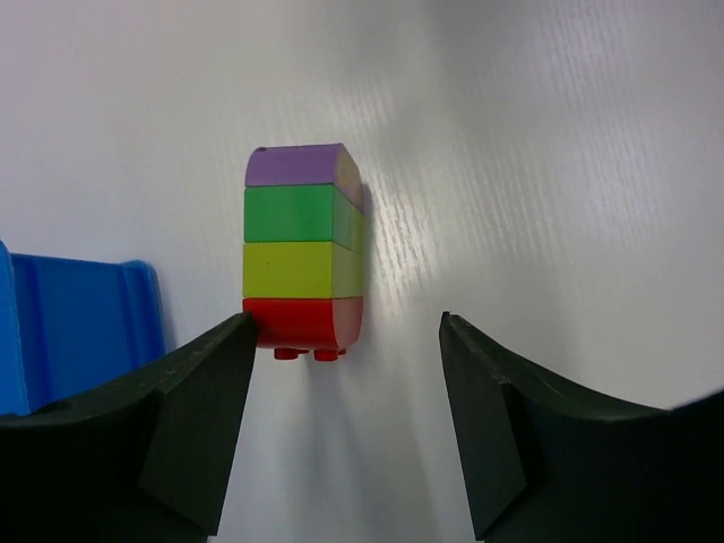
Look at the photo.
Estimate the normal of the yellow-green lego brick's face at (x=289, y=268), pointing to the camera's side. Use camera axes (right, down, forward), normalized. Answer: [-0.10, -0.04, -0.99]
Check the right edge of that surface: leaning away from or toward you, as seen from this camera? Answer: Toward me.
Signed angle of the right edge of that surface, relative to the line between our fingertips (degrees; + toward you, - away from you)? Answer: 5
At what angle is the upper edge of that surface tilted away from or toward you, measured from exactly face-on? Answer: Away from me by 3 deg.
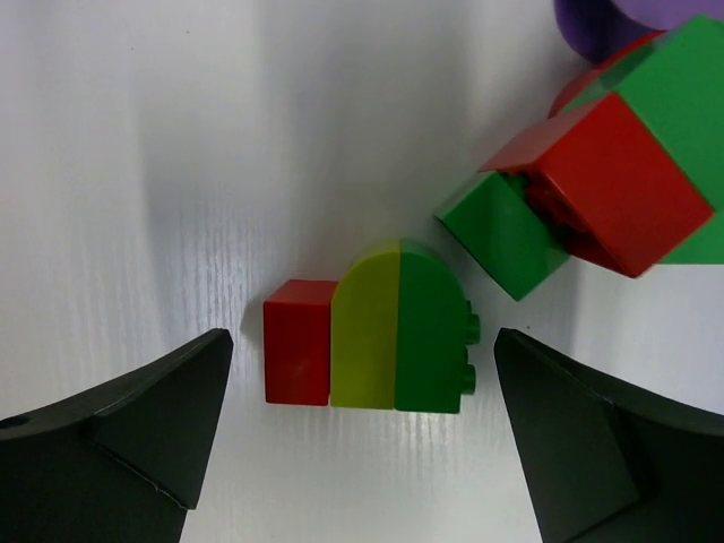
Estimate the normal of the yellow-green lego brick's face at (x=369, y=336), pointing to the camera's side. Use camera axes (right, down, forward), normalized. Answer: [-0.08, 0.16, -0.98]
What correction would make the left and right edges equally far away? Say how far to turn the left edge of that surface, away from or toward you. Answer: Turn it toward me by 4 deg.
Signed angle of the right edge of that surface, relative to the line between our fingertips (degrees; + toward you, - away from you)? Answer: 4
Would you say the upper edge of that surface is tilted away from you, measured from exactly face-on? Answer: No.
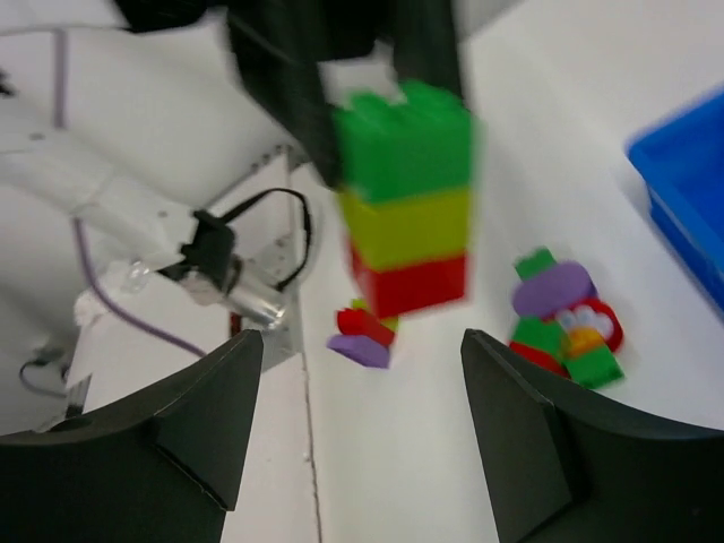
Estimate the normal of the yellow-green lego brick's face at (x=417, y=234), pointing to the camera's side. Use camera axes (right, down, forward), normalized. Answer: [0.22, 0.53, -0.82]
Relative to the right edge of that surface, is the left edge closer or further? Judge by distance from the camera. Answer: Closer.
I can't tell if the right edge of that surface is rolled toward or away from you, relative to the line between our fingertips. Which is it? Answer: Away from me.
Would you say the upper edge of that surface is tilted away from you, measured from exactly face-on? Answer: No.
